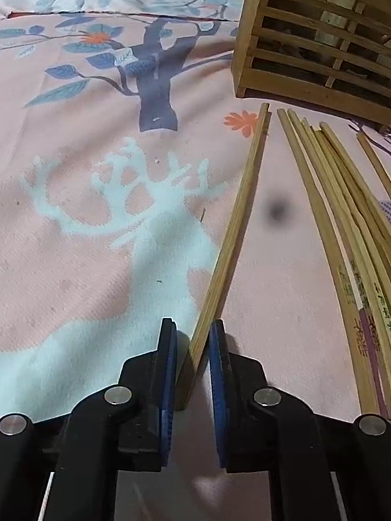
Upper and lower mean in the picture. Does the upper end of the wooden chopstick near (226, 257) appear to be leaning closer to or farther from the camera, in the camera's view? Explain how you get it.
Ends: upper (269, 103); lower (177, 409)
Axis, lower to upper (right, down, forward): x=0.29, y=-0.79, z=0.55
Result: Farther.
